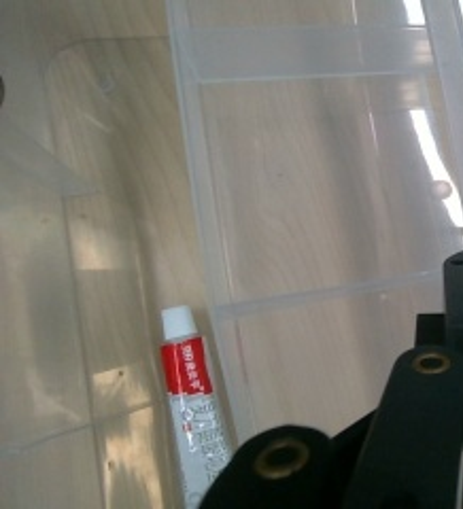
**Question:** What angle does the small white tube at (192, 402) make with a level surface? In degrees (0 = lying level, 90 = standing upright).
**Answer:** 4°.

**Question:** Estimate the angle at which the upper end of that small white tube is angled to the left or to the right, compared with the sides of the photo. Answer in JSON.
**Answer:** {"direction": "left", "degrees": 11}

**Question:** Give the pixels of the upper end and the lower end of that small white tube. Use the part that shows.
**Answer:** (173, 308) and (212, 501)

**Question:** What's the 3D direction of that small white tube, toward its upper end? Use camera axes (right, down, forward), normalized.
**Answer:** (-0.18, -0.97, 0.15)

